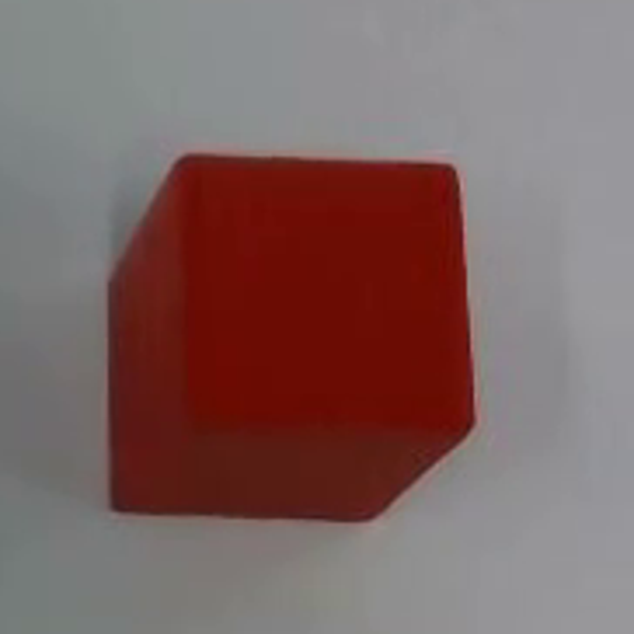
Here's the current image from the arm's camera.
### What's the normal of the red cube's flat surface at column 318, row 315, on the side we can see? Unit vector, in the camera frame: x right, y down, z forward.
[0.30, -0.42, -0.85]

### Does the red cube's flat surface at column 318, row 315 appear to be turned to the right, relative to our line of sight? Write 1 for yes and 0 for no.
1

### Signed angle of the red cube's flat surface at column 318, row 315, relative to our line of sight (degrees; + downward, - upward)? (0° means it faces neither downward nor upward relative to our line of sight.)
-26

